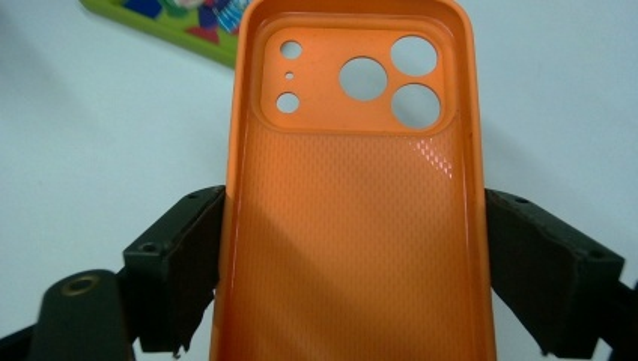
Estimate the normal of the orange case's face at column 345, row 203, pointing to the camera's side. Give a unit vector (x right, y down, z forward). (0.00, -0.26, -0.97)
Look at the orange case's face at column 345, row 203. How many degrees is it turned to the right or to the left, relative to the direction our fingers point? 0 degrees.
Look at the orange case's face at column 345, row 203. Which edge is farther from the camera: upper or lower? Upper.
